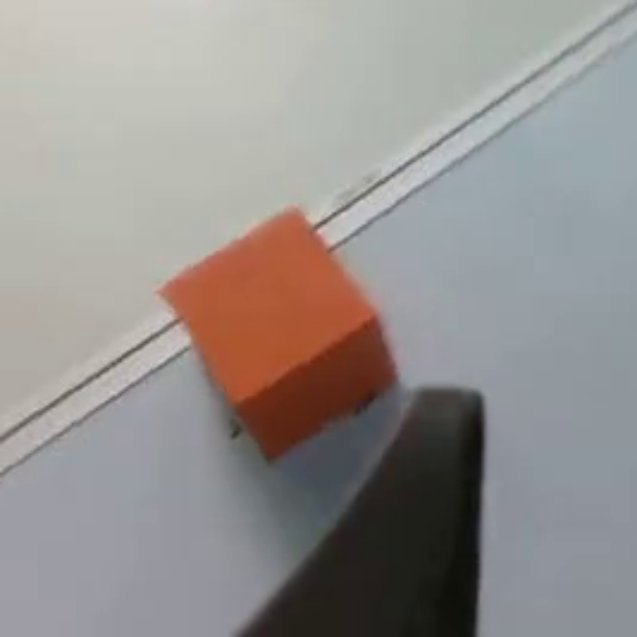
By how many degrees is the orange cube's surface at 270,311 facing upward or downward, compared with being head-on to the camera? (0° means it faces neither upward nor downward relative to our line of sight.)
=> 29° up
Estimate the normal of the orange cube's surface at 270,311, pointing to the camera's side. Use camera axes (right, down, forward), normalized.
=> x=-0.14, y=-0.47, z=-0.87
